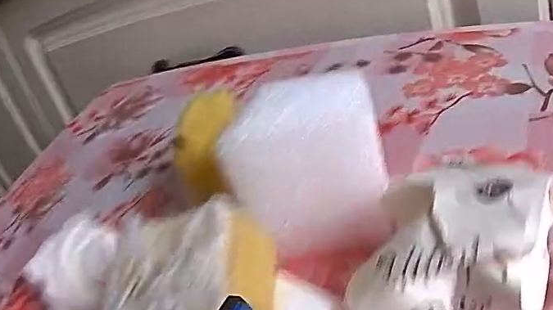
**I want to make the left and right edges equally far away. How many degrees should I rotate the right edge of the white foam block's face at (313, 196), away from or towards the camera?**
0°

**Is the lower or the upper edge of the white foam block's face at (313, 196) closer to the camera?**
Upper

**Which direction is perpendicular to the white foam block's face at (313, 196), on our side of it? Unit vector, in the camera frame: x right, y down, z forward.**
(-0.07, 0.56, -0.82)

